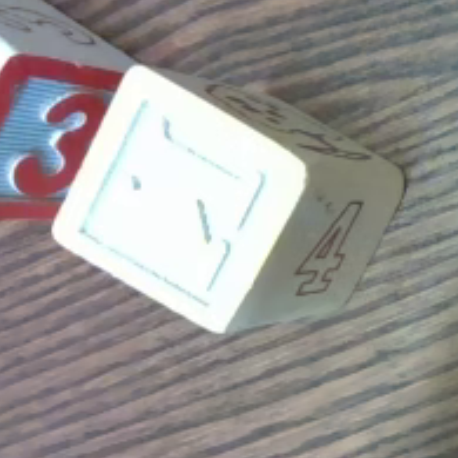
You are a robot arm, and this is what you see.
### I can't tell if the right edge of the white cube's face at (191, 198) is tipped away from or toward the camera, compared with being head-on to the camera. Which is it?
Toward the camera.

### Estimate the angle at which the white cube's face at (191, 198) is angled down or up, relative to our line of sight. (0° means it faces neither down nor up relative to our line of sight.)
0°.

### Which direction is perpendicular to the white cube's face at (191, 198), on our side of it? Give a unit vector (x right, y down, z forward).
x=-0.60, y=0.04, z=-0.80

